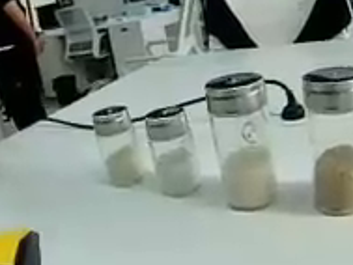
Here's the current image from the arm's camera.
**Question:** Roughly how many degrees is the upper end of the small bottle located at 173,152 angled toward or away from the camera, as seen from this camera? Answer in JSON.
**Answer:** {"direction": "toward", "degrees": 22}

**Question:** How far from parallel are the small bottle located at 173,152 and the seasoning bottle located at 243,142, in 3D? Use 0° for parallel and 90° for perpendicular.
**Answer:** 2°

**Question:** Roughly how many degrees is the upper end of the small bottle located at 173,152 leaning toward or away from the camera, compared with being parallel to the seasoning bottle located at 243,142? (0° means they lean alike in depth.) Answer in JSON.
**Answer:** {"direction": "none", "degrees": 0}

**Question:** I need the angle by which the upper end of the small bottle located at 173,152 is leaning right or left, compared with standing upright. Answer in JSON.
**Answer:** {"direction": "right", "degrees": 2}

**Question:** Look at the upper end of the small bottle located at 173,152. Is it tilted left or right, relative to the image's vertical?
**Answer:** left

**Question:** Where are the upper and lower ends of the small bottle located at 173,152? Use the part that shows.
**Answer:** 165,107 and 182,196

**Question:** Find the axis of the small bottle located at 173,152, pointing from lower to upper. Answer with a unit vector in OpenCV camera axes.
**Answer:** [-0.16, -0.93, -0.33]

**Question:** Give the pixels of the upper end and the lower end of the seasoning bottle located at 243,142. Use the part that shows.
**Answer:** 232,74 and 255,209

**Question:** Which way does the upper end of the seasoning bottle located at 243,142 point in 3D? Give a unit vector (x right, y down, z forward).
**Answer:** [-0.20, -0.93, -0.32]

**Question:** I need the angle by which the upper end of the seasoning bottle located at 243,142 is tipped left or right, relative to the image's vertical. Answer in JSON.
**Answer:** {"direction": "left", "degrees": 10}

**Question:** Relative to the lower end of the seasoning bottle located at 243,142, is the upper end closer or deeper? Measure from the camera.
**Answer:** closer

